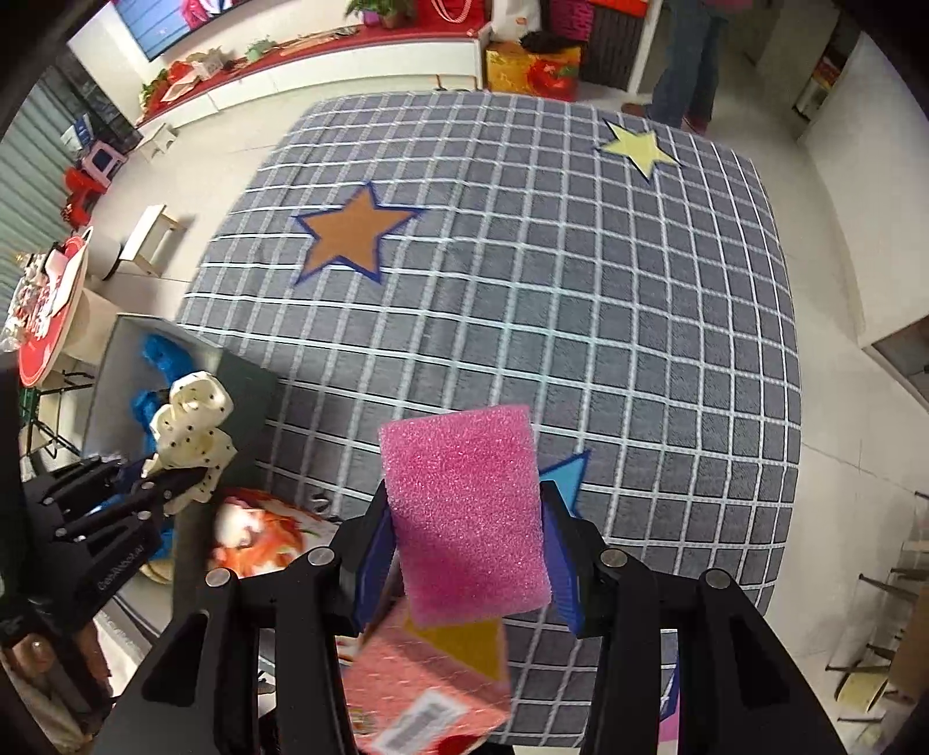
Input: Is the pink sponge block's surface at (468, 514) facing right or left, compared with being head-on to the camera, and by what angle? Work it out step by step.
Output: Normal (right, down, forward): x=0.03, y=-0.10, z=-0.99
Result: right by 2 deg
